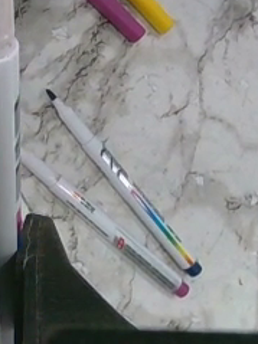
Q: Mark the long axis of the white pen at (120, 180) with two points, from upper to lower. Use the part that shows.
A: (46, 90) and (197, 274)
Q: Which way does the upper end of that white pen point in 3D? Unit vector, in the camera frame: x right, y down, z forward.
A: x=-0.61, y=-0.76, z=-0.23
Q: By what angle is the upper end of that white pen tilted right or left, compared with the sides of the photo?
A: left by 40 deg
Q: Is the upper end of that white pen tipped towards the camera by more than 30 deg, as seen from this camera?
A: no
